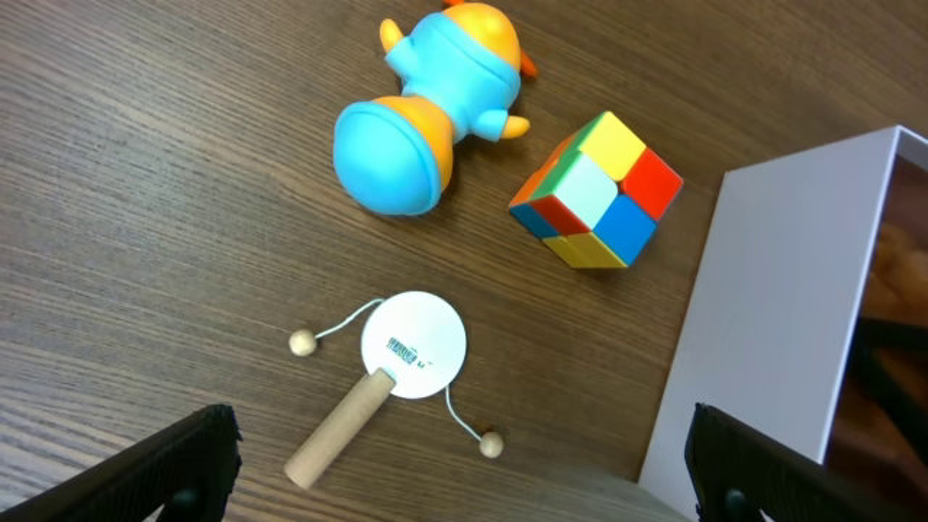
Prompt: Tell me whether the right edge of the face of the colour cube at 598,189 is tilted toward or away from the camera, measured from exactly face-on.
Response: away

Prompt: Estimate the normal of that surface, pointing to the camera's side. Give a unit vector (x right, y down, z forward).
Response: [0.27, -0.04, -0.96]

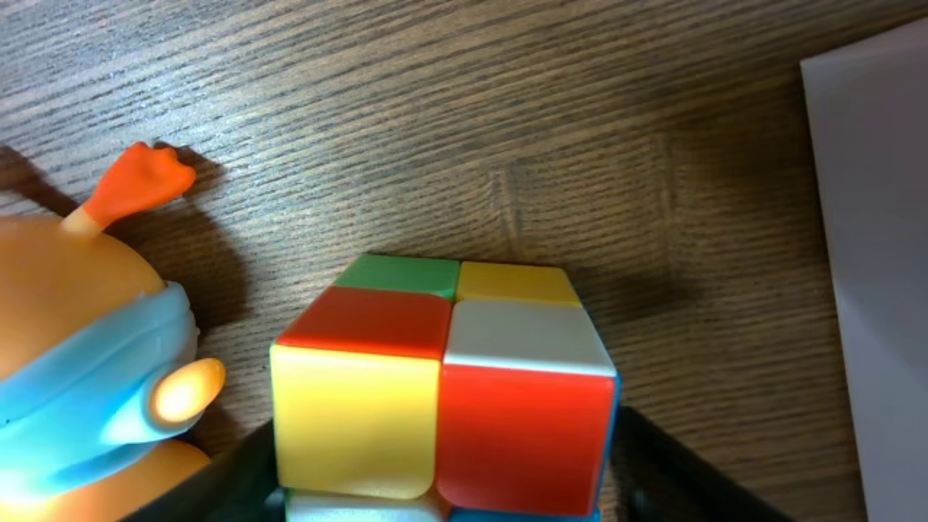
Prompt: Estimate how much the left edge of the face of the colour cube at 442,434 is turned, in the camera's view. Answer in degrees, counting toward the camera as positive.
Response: -6

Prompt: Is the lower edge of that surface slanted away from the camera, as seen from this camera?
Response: yep

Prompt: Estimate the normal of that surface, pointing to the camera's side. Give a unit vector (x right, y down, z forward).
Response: [-0.04, 0.27, -0.96]

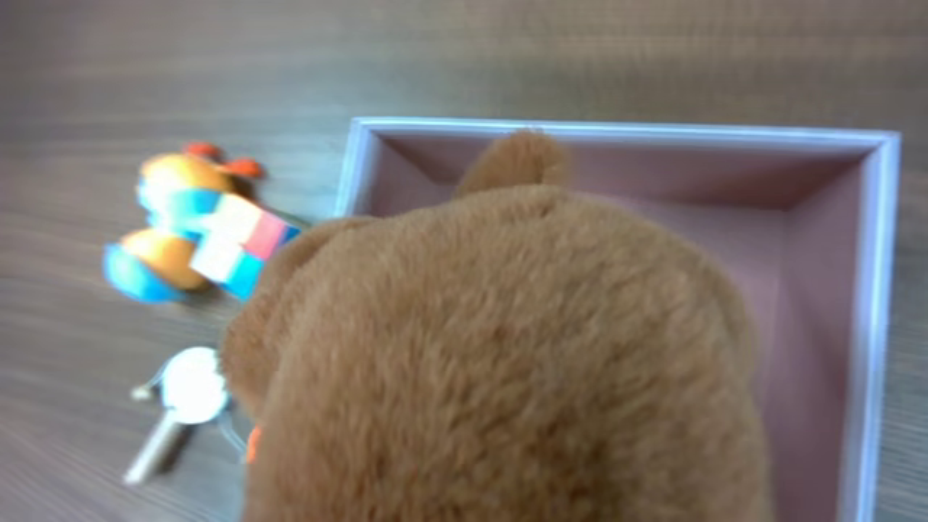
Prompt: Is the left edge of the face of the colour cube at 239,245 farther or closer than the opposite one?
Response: farther

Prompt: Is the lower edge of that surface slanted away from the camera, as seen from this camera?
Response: nope

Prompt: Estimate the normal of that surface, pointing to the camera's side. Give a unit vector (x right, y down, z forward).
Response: [-0.26, -0.15, -0.95]

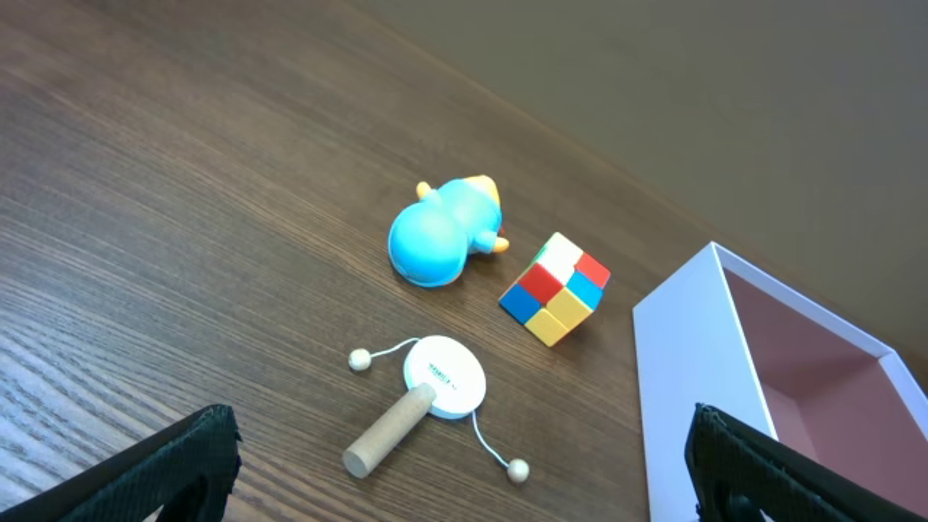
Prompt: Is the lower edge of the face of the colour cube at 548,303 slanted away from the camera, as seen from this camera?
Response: yep

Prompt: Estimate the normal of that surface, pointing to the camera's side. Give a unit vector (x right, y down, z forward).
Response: [-0.47, 0.44, -0.77]

